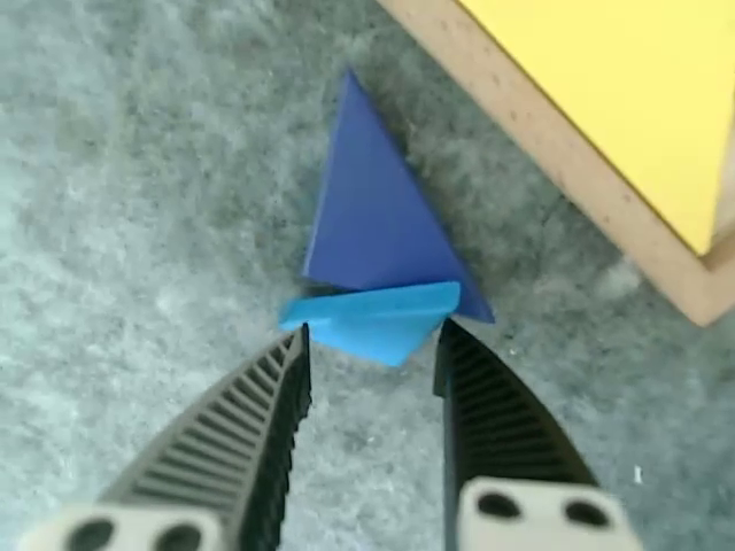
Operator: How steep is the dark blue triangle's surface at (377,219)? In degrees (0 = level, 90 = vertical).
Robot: 1 degree
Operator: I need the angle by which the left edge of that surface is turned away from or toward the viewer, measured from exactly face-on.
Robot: away by 5 degrees
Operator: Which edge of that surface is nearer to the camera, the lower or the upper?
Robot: upper
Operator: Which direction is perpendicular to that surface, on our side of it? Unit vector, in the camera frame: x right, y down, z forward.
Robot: [-0.10, 0.34, -0.94]
